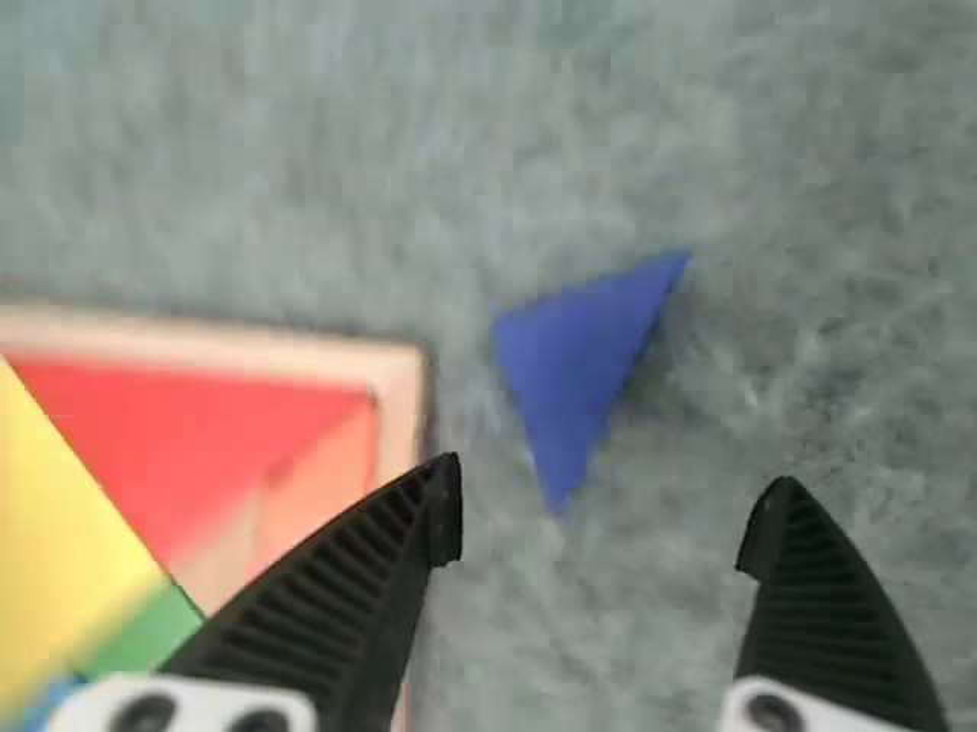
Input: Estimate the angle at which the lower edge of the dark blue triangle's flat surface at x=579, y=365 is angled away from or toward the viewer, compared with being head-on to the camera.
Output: 1 degree toward the viewer.
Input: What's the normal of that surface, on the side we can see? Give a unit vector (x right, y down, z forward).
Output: (-0.17, -0.02, -0.99)
